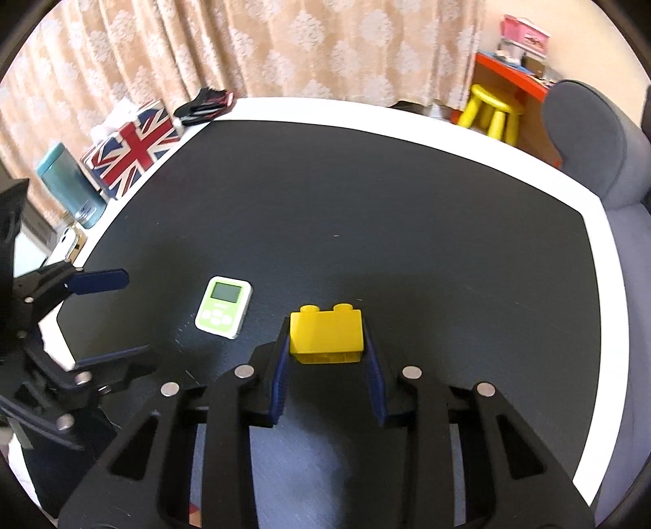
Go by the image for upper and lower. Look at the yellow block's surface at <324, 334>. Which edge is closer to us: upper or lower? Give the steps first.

Normal (right, down, forward): x=-0.09, y=-0.51, z=-0.86
Result: lower

